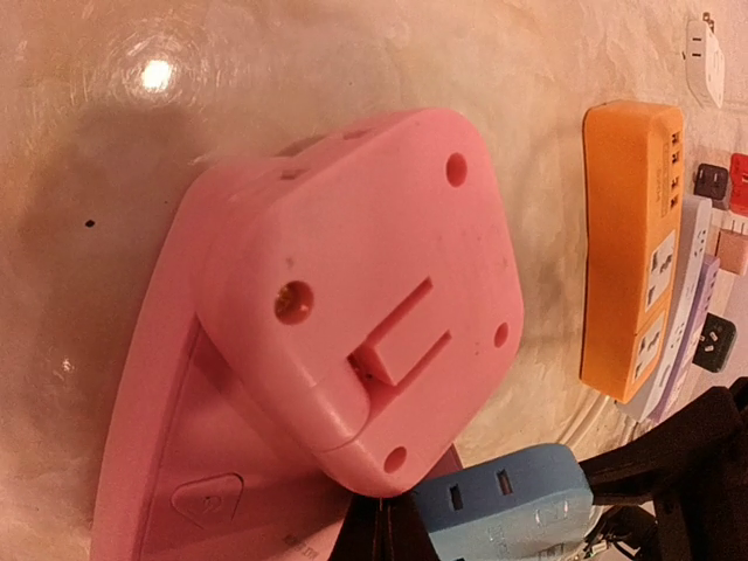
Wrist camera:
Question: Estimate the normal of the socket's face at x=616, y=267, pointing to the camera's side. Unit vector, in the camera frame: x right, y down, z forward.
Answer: [-0.80, 0.45, -0.39]

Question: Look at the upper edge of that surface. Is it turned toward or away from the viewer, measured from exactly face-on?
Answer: toward

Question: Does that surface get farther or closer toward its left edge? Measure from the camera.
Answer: farther

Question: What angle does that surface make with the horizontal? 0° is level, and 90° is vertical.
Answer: 88°

